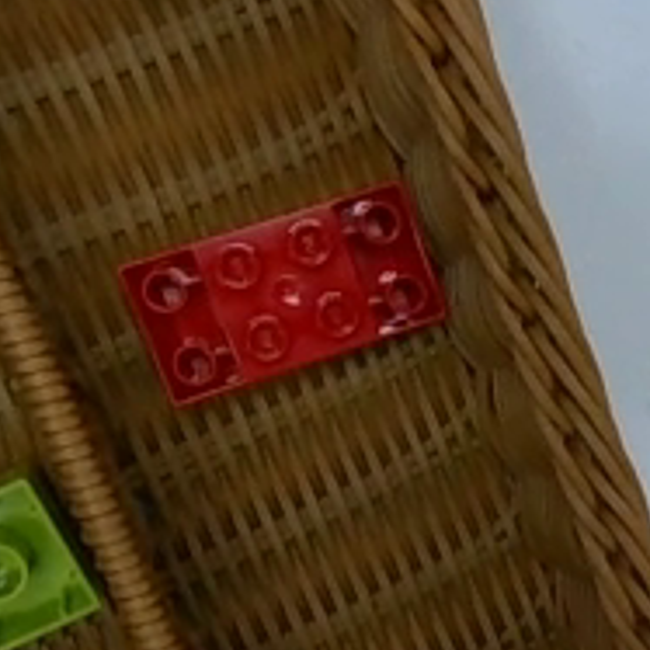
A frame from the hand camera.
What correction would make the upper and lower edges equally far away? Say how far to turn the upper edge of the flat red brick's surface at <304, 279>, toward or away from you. Turn it 5° toward me
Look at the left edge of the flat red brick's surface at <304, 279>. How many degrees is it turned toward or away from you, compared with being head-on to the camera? 4° toward me
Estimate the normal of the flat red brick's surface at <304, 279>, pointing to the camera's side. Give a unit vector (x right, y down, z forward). [0.09, -0.06, -0.99]
